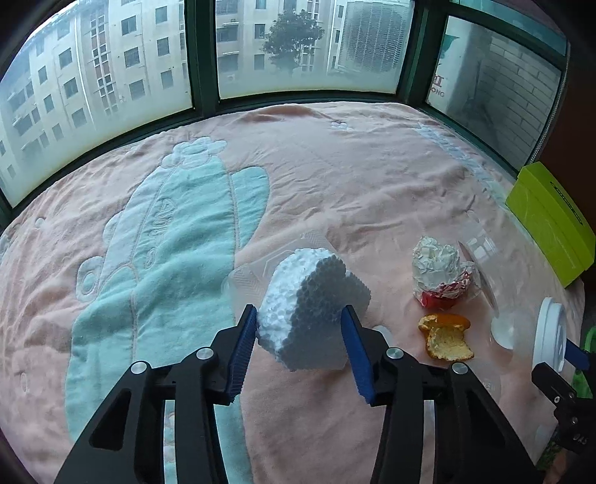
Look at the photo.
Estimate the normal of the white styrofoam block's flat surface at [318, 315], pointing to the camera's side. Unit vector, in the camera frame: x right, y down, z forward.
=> (0.61, 0.02, -0.79)
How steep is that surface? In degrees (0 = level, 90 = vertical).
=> 50 deg
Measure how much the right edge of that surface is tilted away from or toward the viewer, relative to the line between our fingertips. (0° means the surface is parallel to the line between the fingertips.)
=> 37 deg away
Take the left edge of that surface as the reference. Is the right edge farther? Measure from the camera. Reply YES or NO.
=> YES
